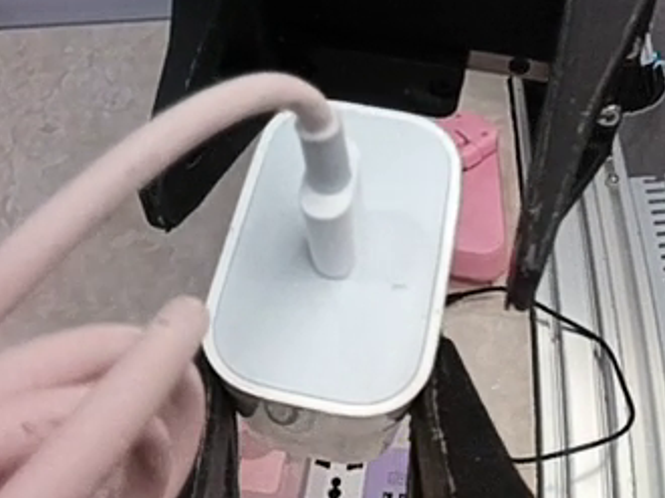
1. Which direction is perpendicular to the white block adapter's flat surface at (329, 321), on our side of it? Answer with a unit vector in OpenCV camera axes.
x=-0.05, y=-0.42, z=-0.91
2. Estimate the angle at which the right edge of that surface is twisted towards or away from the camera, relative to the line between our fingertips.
3 degrees towards.
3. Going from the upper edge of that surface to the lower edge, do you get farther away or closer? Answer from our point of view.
Closer.
